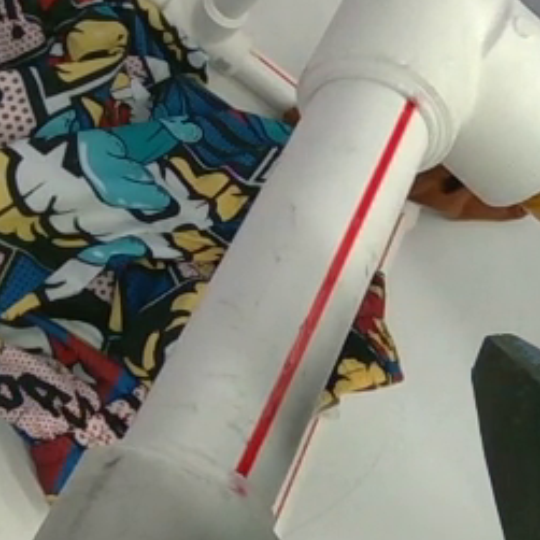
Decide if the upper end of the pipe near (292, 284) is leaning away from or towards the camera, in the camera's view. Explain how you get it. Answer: Ends: upper (385, 87); lower (199, 482)
Axis, lower to upper (right, down, forward): [0.36, -0.73, 0.57]
Result: away
